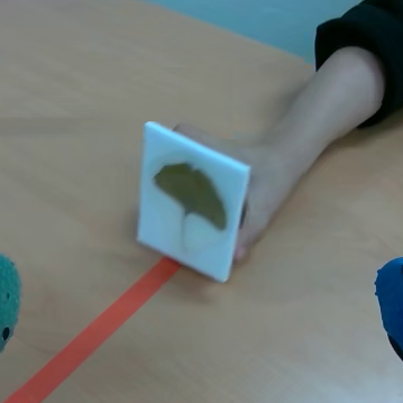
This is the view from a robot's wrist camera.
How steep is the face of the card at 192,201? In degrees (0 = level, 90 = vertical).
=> 77°
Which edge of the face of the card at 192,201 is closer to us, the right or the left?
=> The right edge
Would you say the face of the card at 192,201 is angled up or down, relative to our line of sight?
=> Down
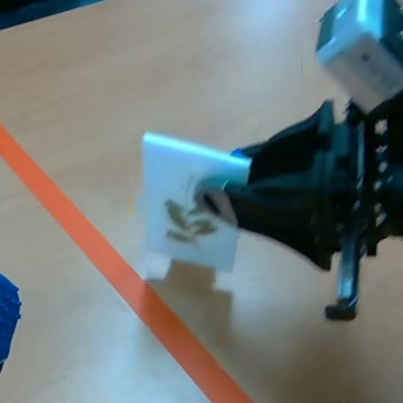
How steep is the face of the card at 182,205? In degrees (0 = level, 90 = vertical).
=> 83°
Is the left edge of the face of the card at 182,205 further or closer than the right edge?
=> Further
